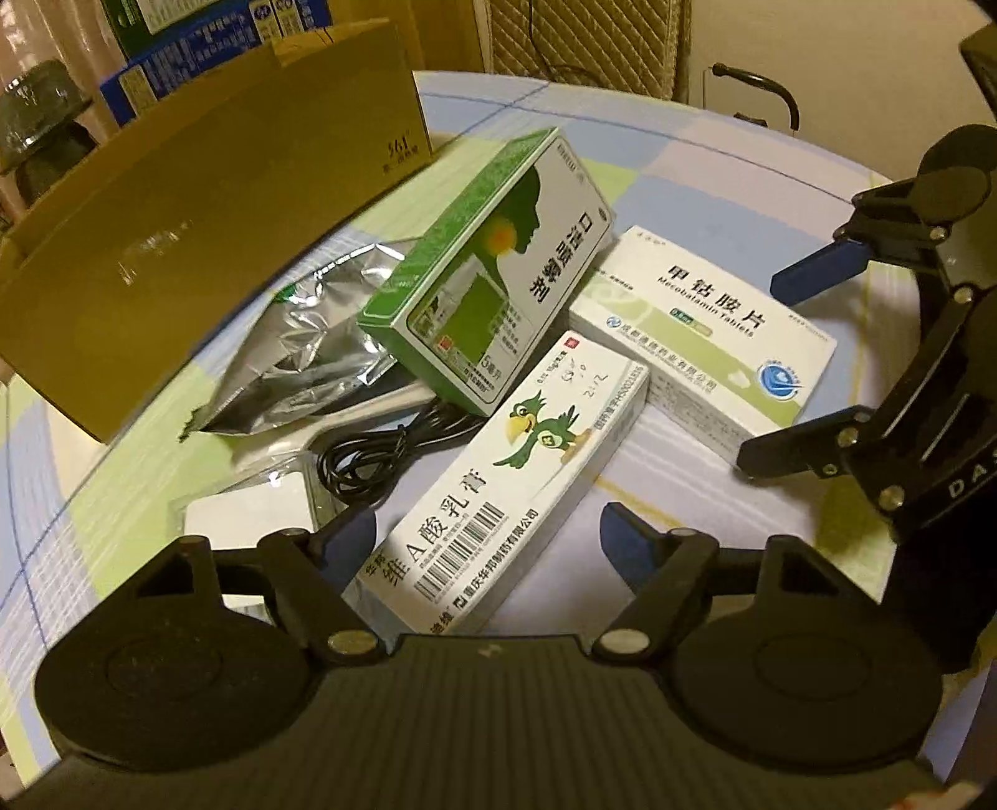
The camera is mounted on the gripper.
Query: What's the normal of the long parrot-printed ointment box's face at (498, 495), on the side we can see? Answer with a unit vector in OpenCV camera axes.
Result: (-0.12, -0.53, -0.84)
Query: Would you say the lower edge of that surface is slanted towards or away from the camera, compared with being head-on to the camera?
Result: Towards
